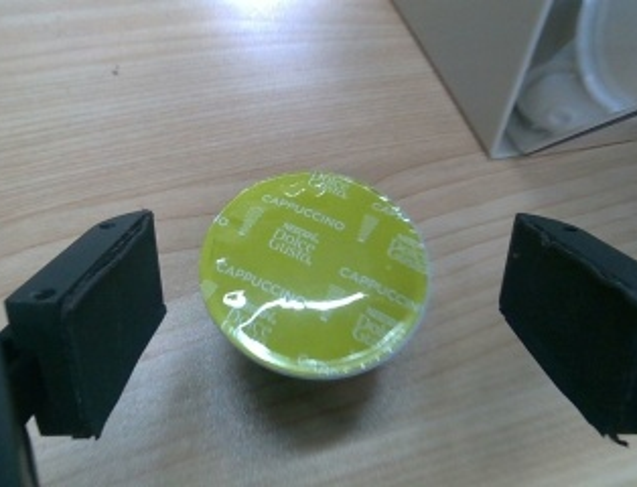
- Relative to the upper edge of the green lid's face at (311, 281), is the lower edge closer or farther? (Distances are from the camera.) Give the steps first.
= Normal (right, down, forward): x=0.09, y=-0.49, z=-0.87
Result: closer
